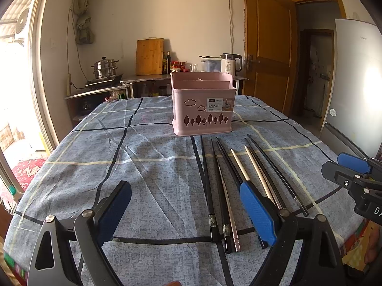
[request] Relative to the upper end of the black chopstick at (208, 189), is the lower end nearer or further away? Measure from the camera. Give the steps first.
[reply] Ends: lower (214, 242); upper (200, 135)
Axis, upper to lower (right, down, forward): [0.02, 0.53, -0.85]
Result: Nearer.
